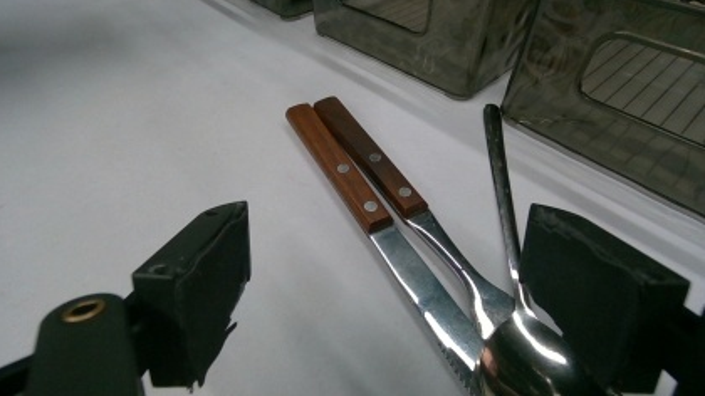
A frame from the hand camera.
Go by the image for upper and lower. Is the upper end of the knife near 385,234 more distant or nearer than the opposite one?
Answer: More distant.
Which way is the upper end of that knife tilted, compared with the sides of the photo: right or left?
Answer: Left.
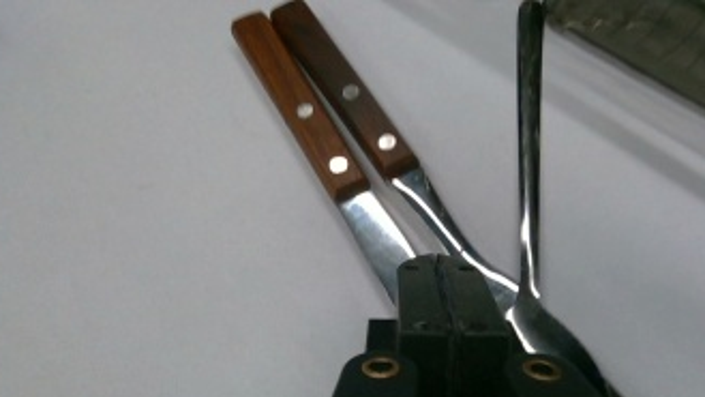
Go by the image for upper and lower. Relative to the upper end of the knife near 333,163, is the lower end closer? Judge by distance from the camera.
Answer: Yes.
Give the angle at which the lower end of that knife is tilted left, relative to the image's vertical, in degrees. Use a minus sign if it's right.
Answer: -31
